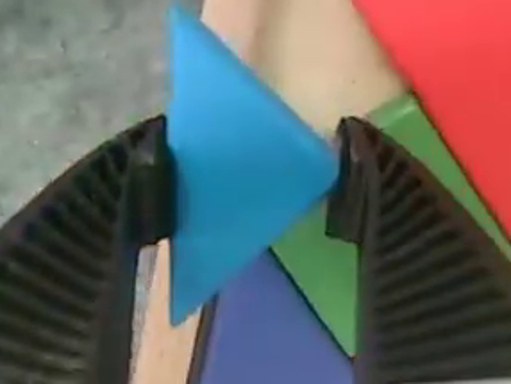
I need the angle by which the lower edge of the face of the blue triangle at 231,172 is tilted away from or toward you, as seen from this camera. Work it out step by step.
Normal (right, down, forward): [-0.06, 0.38, -0.92]
Result: Away from me by 21°
